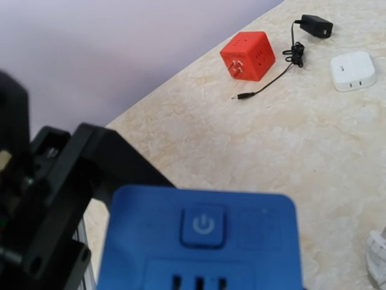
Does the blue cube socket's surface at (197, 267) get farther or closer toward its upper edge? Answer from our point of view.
farther

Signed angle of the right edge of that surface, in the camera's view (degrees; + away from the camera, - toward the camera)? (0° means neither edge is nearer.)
0

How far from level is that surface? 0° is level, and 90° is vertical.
28°

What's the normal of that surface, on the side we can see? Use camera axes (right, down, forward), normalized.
x=-0.02, y=-0.60, z=-0.80

